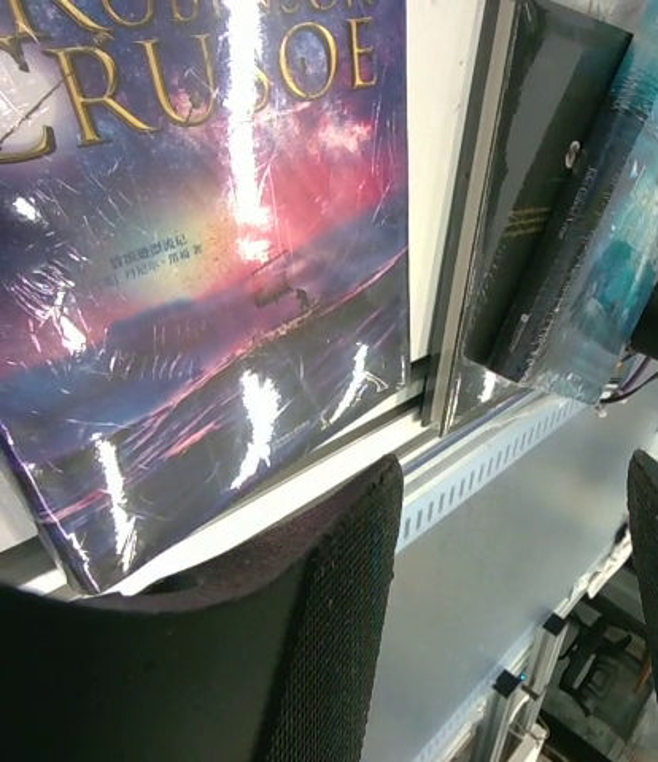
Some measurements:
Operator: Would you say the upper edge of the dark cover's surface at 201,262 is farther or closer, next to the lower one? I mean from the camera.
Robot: closer
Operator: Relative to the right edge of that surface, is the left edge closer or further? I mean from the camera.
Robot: closer
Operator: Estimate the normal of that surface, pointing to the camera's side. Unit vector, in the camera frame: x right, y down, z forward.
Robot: x=0.66, y=0.42, z=-0.62
